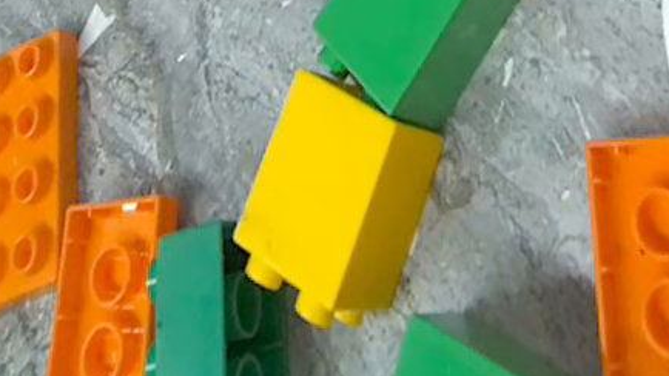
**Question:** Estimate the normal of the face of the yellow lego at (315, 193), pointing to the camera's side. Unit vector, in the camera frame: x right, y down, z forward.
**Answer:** (-0.47, -0.07, -0.88)

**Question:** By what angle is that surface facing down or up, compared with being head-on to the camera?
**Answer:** Up by 5°

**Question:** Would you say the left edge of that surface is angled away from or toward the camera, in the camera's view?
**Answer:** Away

